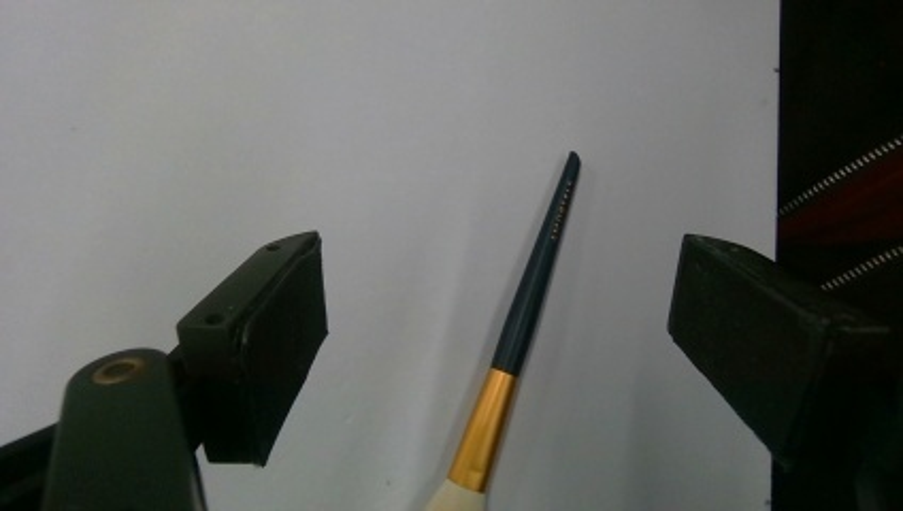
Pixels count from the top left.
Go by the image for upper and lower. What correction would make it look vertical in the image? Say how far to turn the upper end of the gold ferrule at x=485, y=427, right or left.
turn it 19 deg left
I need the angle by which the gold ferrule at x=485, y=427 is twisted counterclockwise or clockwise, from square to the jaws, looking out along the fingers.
23 deg clockwise
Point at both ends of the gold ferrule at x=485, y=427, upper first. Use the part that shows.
x=504, y=372 and x=464, y=486
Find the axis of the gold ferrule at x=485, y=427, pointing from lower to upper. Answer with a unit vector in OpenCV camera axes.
(0.35, -0.92, 0.15)
